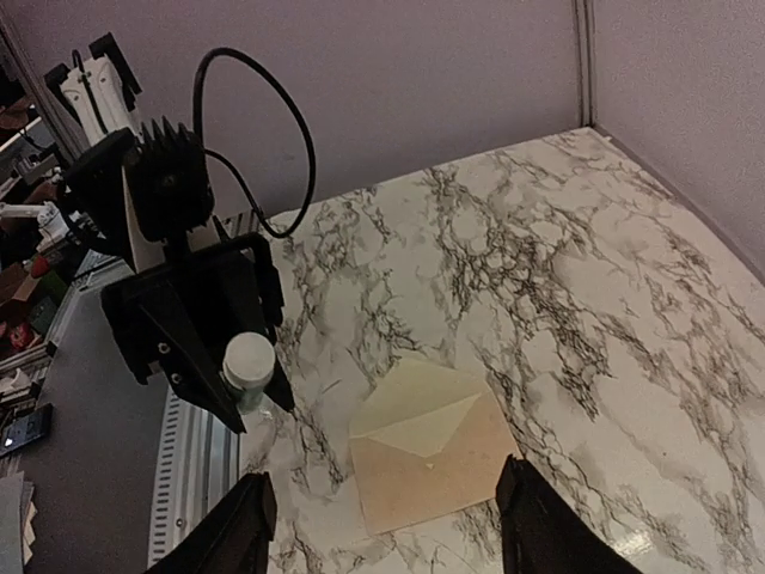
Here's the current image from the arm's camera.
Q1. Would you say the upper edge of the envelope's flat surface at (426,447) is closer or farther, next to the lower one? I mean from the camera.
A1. farther

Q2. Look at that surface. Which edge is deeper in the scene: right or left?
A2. left

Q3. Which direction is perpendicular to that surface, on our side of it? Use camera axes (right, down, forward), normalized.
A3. [-0.25, -0.68, -0.69]

